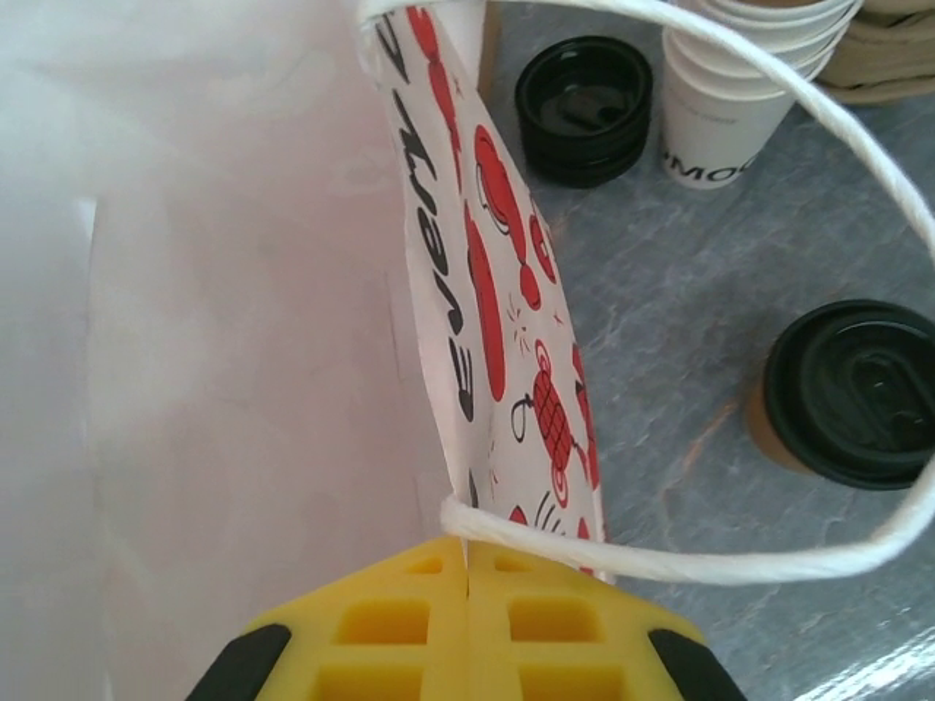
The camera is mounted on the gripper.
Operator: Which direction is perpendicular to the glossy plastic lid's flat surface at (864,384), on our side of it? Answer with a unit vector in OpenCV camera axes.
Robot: (-0.09, -0.30, -0.95)
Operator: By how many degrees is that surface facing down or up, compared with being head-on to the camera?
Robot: Up by 17 deg
